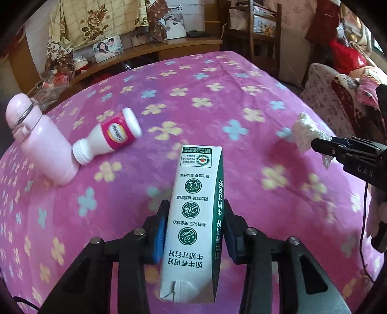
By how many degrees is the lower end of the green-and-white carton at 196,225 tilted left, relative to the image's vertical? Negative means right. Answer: 5
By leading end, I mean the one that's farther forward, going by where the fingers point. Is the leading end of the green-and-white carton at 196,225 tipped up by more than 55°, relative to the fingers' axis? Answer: no
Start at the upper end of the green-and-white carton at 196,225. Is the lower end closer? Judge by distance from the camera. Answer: yes
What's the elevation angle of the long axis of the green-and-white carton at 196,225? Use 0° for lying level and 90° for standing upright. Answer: 0°
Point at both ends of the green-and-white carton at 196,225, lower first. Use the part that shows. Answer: 189,303 and 201,145
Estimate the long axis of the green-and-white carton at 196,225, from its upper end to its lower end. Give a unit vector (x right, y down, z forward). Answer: (-0.08, 0.81, -0.59)
